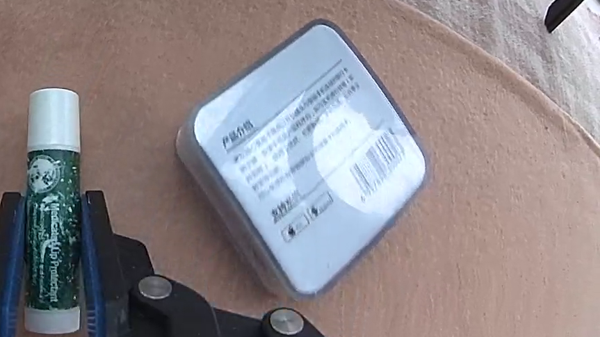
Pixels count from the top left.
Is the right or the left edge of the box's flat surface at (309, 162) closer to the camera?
left
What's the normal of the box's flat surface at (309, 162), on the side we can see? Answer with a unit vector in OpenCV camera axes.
[0.42, -0.18, -0.89]
